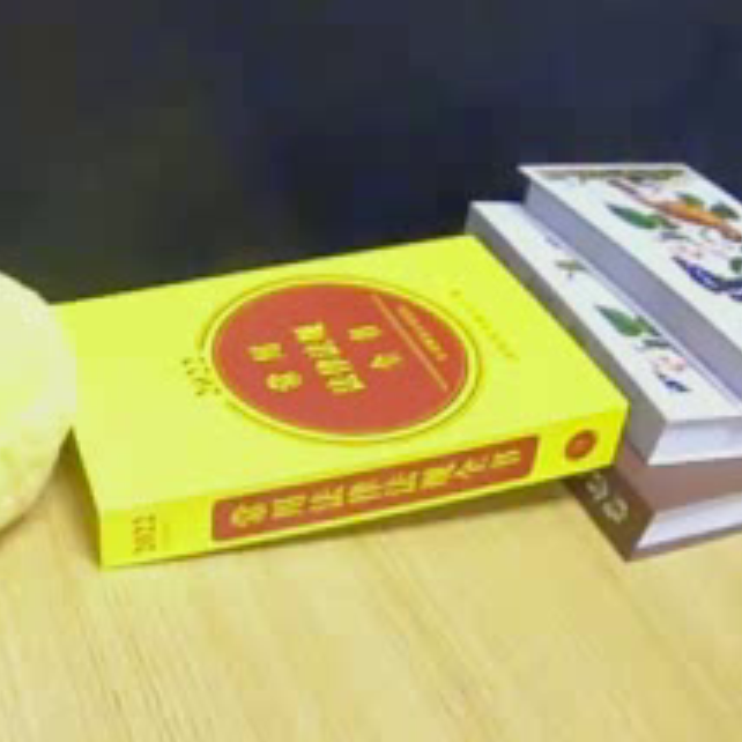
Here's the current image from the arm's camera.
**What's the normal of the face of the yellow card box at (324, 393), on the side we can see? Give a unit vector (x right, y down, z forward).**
[0.10, -0.78, -0.62]

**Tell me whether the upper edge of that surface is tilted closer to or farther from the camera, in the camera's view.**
farther

